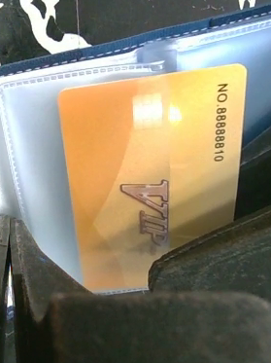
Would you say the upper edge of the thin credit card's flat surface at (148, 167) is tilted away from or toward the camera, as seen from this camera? Toward the camera
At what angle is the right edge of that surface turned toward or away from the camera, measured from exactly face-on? Away from the camera by 13°
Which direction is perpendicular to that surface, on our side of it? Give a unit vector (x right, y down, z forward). [0.17, 0.47, -0.87]
